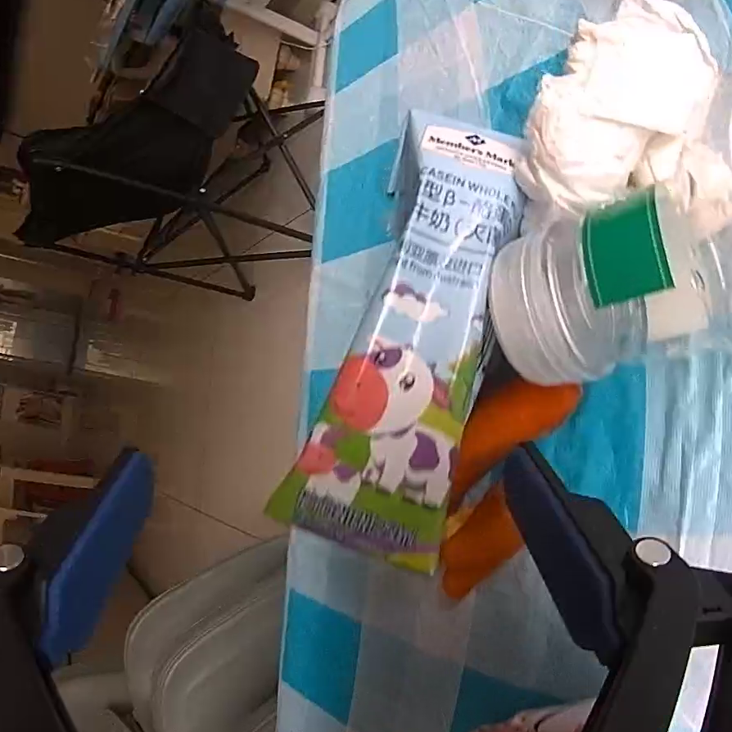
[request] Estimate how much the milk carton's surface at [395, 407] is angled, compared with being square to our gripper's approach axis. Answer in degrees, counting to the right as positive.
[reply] -8
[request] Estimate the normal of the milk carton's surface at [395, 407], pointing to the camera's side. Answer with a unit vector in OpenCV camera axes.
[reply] [-0.04, -0.15, -0.99]
